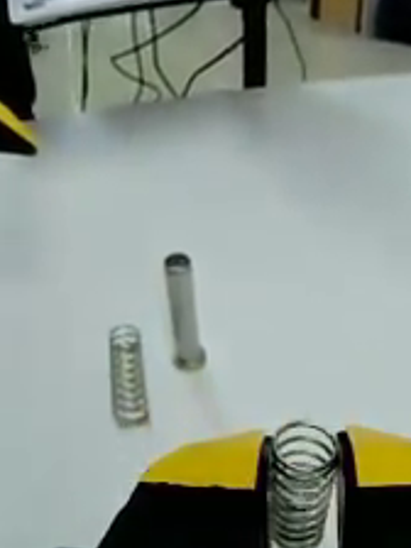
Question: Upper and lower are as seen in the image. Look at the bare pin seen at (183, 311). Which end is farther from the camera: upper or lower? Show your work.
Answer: Ends: upper (175, 252); lower (191, 369)
Axis, lower to upper (right, down, forward): [-0.06, -0.80, -0.59]
Result: lower

